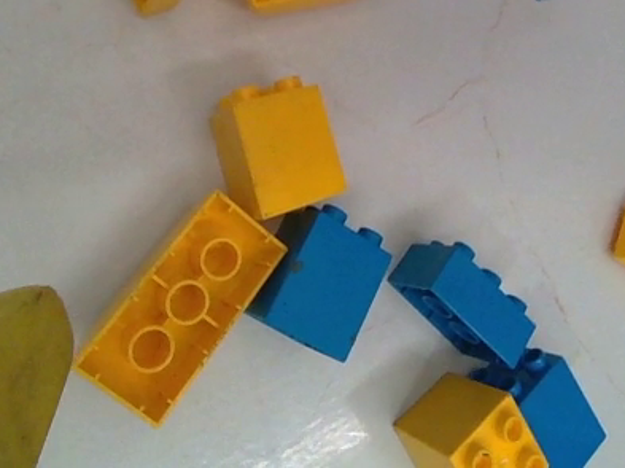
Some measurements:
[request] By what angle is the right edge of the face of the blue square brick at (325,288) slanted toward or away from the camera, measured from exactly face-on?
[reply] away from the camera by 24°
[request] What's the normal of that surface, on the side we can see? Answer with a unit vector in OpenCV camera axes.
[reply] (0.38, 0.02, -0.92)
